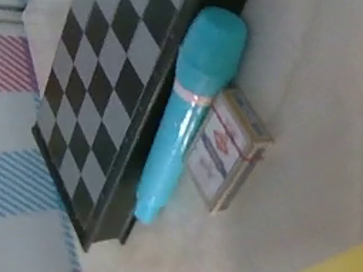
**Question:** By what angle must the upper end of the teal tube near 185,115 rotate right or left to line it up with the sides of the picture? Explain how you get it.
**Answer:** Ends: upper 227,10; lower 142,223
Result: turn it 22° left

